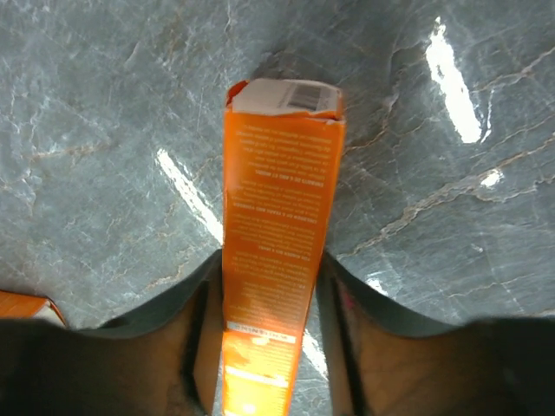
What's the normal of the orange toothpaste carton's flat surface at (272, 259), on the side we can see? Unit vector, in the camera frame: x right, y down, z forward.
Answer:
(-0.21, 0.50, -0.84)
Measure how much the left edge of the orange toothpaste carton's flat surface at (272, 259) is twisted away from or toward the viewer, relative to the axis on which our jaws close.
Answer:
12° away
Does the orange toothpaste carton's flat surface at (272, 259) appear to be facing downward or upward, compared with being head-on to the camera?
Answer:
Down
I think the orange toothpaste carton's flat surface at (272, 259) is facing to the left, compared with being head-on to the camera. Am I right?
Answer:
Yes
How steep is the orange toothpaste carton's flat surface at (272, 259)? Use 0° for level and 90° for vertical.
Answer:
2°
